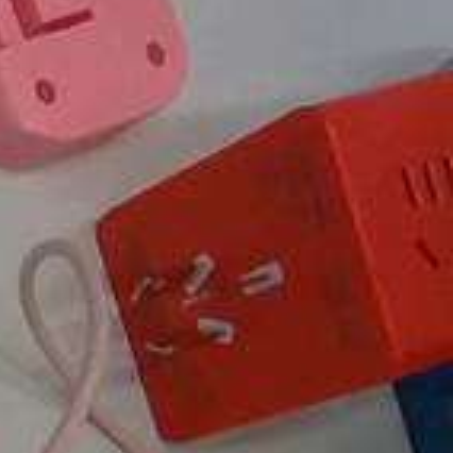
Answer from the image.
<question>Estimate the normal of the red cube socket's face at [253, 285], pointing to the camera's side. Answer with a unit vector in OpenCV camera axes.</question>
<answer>[-0.59, 0.18, -0.79]</answer>
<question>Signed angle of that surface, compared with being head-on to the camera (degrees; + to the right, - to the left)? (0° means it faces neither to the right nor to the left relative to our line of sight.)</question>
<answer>-36</answer>
